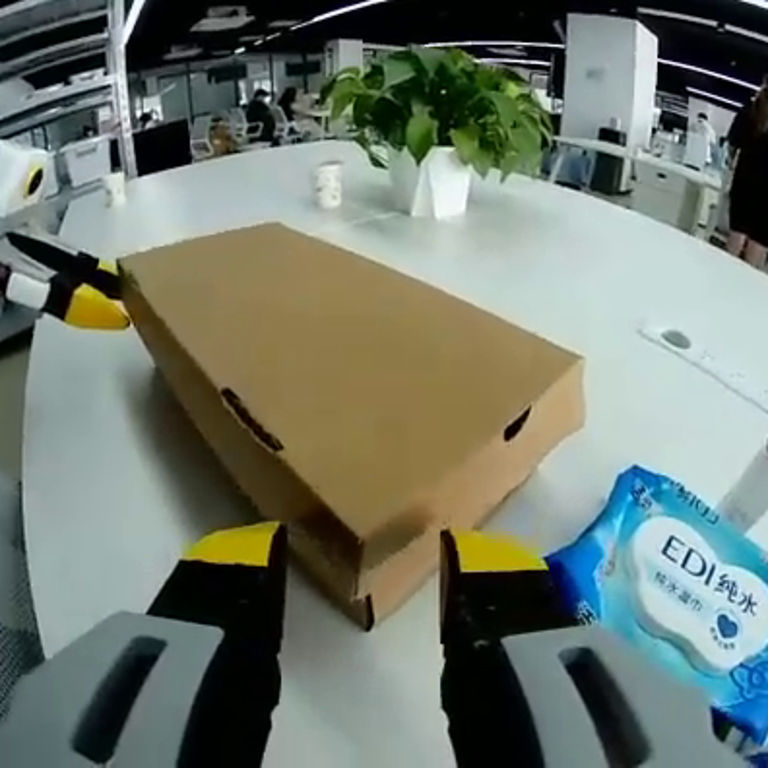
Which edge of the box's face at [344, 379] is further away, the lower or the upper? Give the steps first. Normal (right, down, forward): (0.05, -0.76, -0.64)
Result: upper
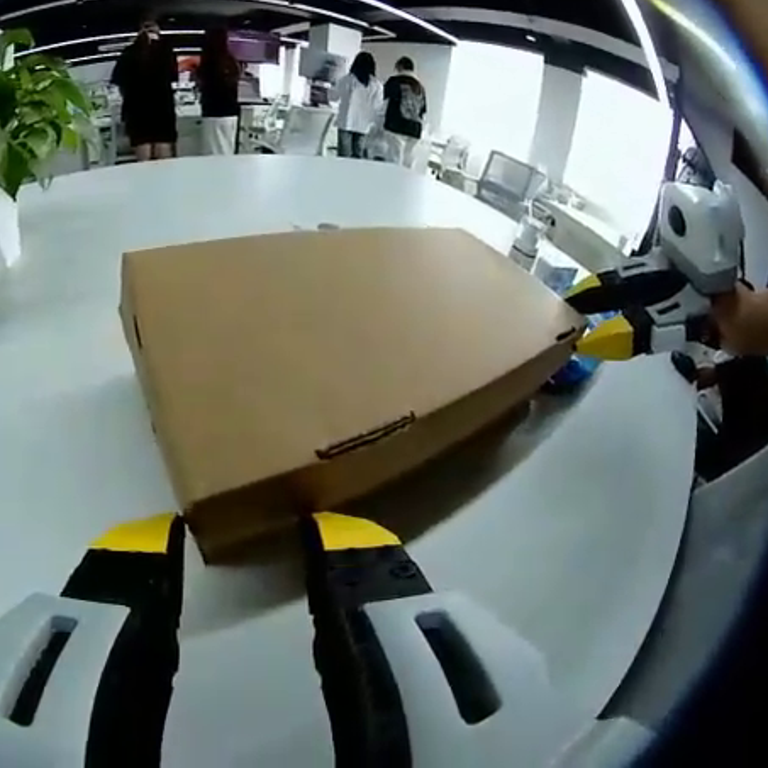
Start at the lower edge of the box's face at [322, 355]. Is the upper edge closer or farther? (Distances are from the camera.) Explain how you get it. Normal (right, down, forward): (0.32, -0.66, -0.68)
Result: farther
